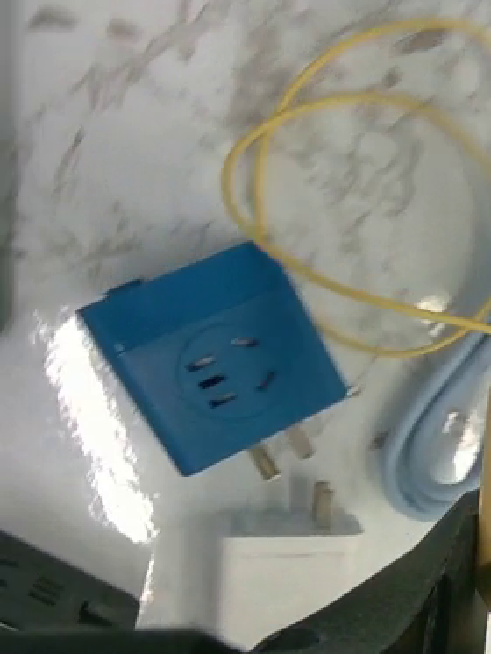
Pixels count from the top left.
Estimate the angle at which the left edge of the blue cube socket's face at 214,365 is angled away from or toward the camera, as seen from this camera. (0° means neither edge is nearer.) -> 1 deg toward
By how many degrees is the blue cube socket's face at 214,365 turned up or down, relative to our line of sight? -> 5 deg down
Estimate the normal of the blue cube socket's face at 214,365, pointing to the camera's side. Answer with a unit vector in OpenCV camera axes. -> [0.05, 0.03, -1.00]
